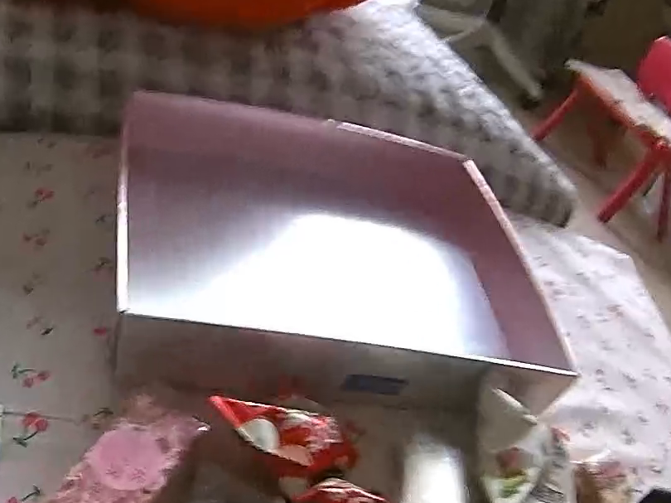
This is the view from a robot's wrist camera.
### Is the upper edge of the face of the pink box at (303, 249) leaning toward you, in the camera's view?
No

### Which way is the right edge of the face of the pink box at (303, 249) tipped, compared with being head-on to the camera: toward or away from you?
Away

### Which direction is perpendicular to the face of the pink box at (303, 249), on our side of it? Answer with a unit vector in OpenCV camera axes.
[0.36, -0.71, -0.60]

